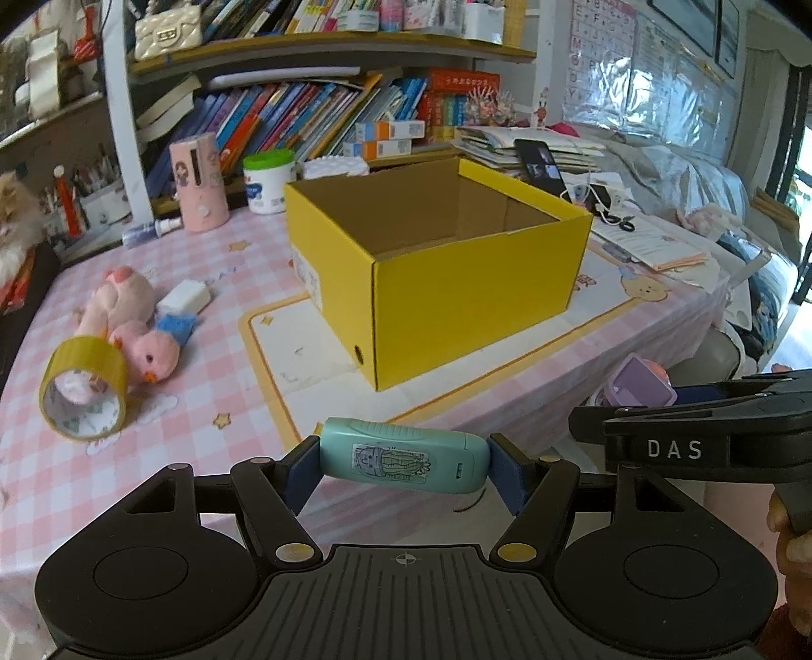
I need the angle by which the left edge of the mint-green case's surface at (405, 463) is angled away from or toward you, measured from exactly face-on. away from me by 6 degrees
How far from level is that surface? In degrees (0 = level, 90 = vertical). 55 degrees
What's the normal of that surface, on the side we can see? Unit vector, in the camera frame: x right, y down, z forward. (-0.10, 0.07, -0.99)
